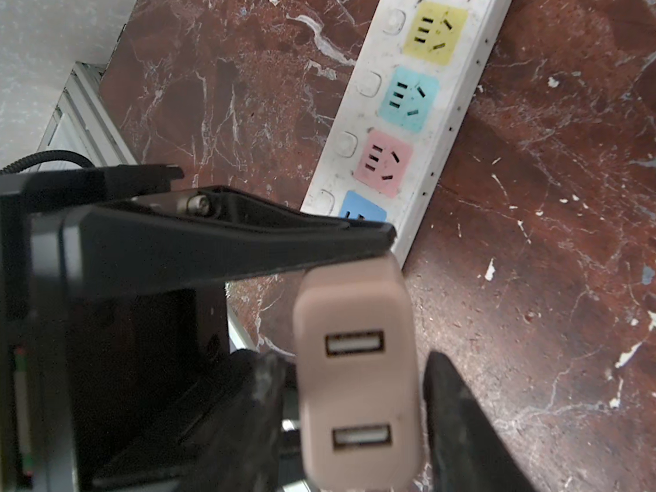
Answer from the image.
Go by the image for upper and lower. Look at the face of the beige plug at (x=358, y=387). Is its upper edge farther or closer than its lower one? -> closer
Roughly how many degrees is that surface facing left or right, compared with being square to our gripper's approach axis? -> left by 3 deg
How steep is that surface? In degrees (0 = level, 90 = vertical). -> 31 deg
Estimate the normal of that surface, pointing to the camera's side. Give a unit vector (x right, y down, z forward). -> [-0.08, 0.20, -0.98]
